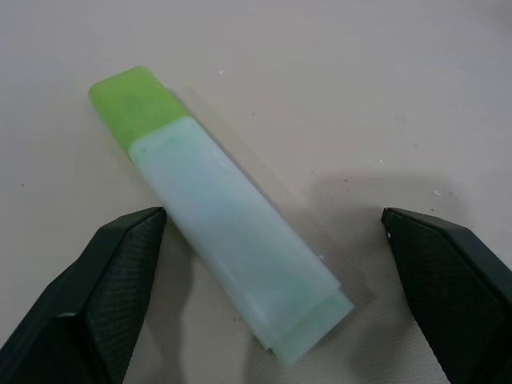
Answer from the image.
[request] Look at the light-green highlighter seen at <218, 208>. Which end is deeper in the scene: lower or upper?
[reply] upper
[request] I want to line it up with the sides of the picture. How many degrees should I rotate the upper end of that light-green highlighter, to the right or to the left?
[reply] turn it right by 39 degrees
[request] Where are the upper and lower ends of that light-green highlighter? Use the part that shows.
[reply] <110, 73> and <322, 338>
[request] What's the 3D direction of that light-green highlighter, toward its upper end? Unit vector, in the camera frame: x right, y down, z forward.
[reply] x=-0.62, y=-0.71, z=0.35
